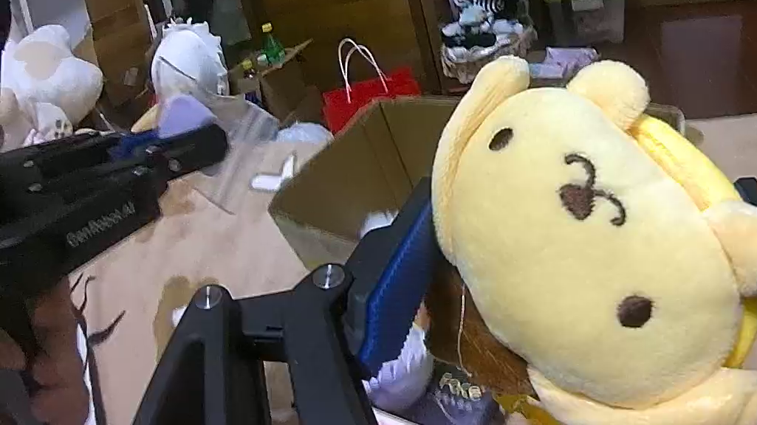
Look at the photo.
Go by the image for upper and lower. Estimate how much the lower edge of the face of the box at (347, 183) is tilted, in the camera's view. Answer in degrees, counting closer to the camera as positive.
-10
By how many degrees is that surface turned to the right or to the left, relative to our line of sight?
To the right by 45°
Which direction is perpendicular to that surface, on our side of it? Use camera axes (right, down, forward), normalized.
x=0.75, y=0.15, z=-0.64
